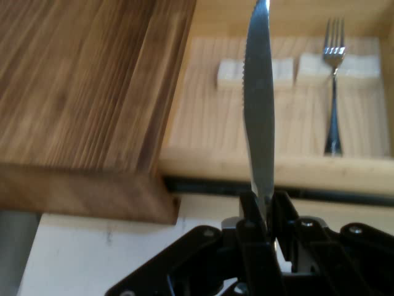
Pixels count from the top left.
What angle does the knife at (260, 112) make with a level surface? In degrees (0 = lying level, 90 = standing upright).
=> 39 degrees
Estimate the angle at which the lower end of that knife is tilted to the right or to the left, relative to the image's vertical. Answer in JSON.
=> {"direction": "right", "degrees": 1}
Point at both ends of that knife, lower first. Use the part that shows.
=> (262, 217) and (258, 0)
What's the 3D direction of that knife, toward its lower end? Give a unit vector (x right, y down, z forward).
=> [0.04, 0.99, 0.12]
